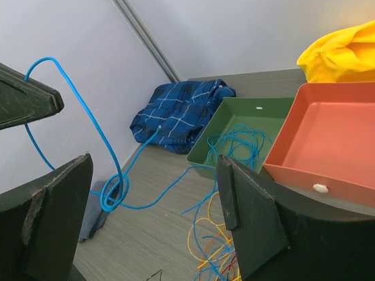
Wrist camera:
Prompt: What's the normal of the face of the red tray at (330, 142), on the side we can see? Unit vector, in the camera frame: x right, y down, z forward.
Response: (-0.53, -0.56, -0.64)

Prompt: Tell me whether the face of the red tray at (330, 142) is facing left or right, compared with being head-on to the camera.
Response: left

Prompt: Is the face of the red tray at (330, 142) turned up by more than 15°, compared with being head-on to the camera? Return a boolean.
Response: true

